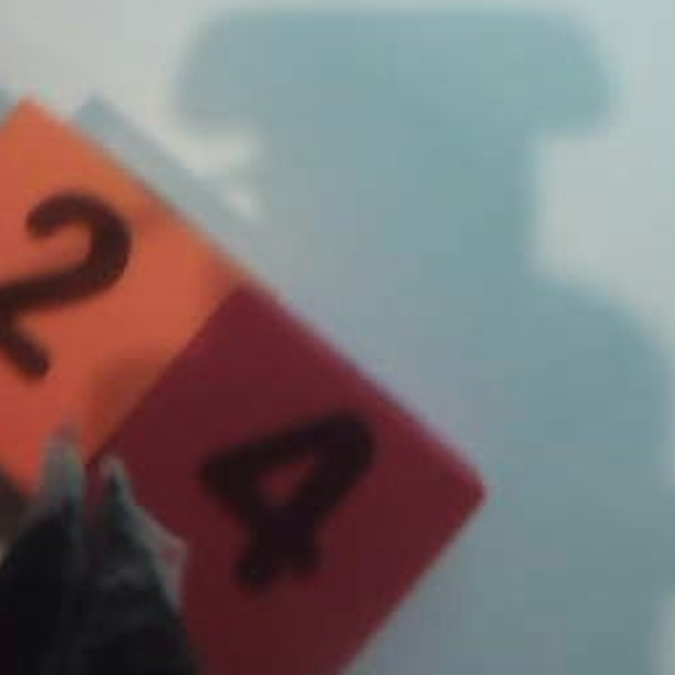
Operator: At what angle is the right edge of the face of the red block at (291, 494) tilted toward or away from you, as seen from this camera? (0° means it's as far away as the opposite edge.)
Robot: 6° toward.
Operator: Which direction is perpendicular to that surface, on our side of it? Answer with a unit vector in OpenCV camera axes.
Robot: x=-0.07, y=0.02, z=-1.00
